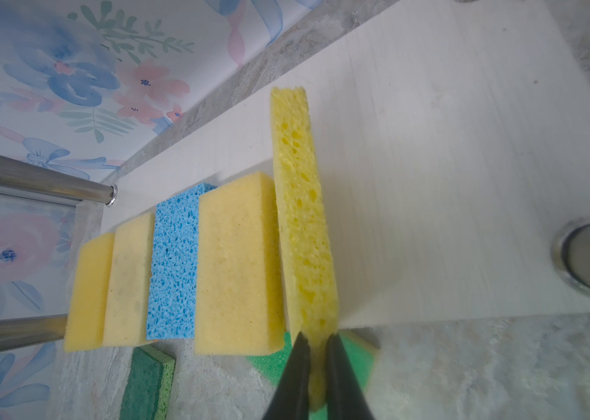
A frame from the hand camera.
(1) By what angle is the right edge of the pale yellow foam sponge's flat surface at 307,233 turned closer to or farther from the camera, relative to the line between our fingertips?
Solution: 13 deg farther from the camera
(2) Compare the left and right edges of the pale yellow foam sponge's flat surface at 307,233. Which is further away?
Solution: The right edge
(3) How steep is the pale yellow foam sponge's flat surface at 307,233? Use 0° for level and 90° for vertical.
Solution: 43 deg
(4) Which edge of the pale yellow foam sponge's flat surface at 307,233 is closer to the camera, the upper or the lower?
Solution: The lower edge
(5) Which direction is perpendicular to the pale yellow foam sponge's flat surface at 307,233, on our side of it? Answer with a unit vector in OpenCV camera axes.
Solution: x=0.14, y=-0.29, z=-0.95
